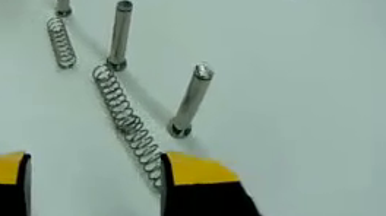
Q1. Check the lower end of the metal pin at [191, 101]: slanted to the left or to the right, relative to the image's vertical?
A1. Left.

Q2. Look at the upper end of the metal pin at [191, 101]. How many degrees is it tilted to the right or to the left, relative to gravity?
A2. 0 degrees.

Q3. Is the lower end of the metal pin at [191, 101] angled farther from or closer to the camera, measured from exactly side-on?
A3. Farther.

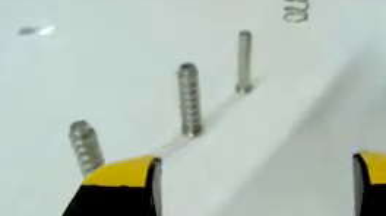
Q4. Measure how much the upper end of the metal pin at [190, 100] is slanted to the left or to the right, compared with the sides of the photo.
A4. Left by 4 degrees.

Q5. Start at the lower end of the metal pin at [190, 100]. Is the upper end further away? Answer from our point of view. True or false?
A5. False.

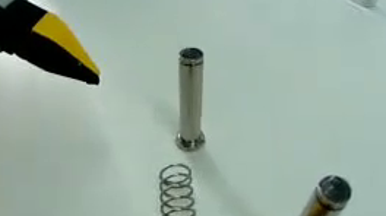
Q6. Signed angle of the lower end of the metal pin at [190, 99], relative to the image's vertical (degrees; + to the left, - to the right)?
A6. 0

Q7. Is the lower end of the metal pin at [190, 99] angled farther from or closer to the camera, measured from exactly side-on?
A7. Farther.

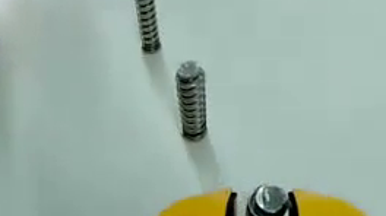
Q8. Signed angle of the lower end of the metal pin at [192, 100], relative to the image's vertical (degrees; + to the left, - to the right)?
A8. -4

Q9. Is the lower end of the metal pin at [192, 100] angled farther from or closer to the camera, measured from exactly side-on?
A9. Farther.

